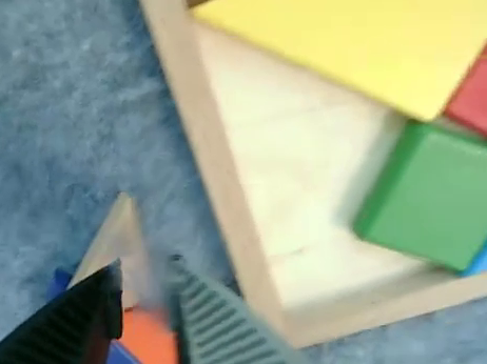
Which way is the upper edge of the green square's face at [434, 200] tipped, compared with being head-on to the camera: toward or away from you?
toward
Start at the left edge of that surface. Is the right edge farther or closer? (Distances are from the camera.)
farther
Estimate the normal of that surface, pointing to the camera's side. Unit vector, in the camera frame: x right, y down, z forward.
x=0.12, y=0.37, z=-0.92
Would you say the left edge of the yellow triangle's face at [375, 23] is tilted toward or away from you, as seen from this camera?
toward
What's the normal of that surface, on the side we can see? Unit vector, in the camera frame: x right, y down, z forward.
x=0.14, y=0.36, z=-0.92
